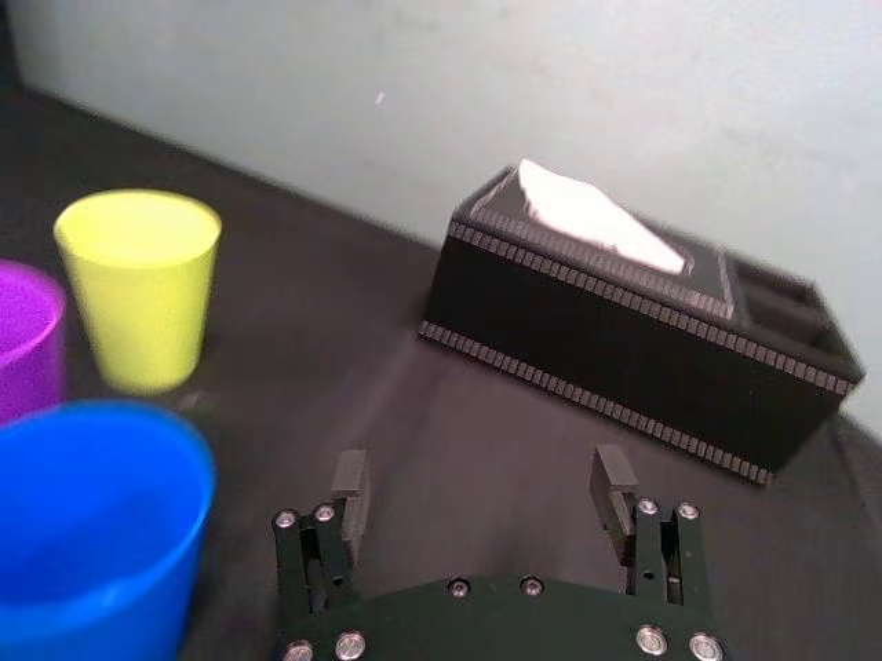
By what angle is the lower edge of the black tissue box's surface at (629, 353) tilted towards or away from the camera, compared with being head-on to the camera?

31 deg away from the camera

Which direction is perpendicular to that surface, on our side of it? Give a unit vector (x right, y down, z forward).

(-0.36, 0.48, -0.80)

